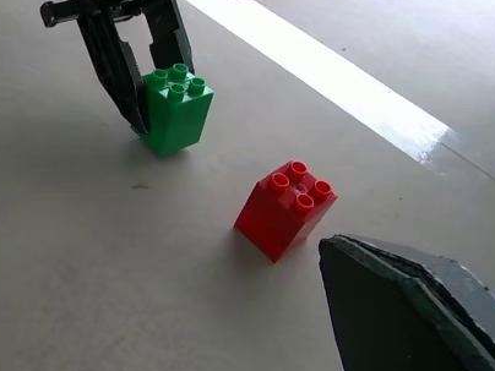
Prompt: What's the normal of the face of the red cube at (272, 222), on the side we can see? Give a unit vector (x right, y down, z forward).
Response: [-0.60, 0.43, -0.68]

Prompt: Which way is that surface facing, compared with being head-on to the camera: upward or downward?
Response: Down

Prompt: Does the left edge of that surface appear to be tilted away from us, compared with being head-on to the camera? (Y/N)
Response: Y

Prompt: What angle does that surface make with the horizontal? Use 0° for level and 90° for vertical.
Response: 90 deg

